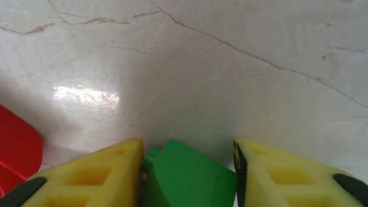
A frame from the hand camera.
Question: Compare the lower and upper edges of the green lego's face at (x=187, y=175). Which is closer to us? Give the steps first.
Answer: Normal (right, down, forward): [0.20, -0.83, -0.52]
Result: The lower edge

